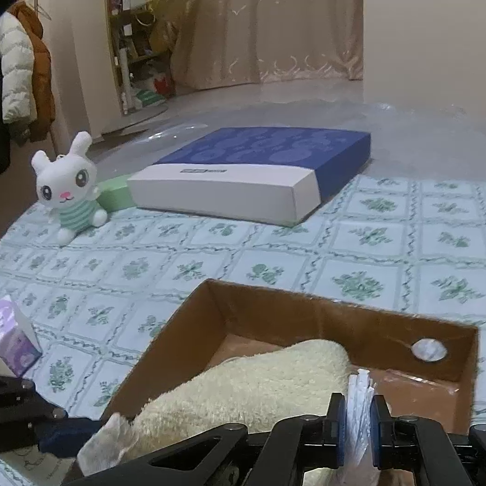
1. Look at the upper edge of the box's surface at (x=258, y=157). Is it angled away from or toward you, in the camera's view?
away from me
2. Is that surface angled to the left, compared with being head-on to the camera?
yes
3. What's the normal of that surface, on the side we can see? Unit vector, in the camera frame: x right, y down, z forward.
(-0.21, -0.83, -0.51)
